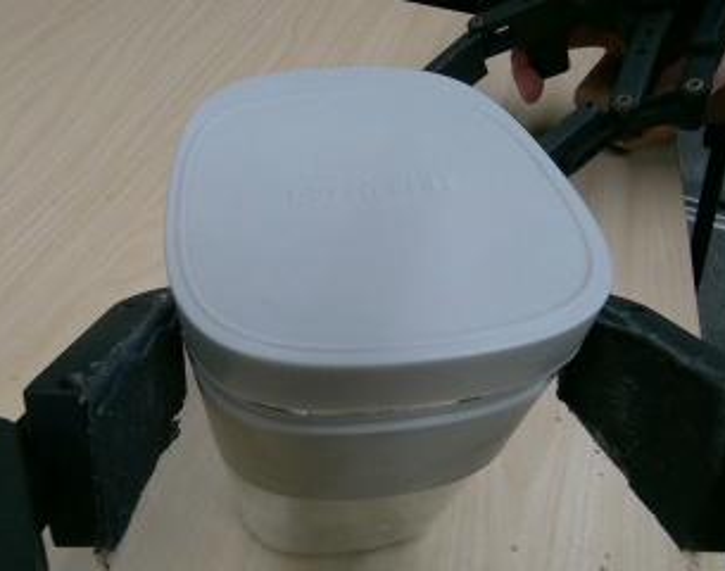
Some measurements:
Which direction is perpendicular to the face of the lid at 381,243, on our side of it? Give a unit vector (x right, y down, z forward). (0.10, -0.60, -0.79)
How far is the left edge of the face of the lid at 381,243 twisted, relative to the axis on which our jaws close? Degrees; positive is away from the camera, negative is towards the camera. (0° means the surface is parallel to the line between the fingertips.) -3
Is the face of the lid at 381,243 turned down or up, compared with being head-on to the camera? Up
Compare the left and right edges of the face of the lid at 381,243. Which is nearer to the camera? The left edge
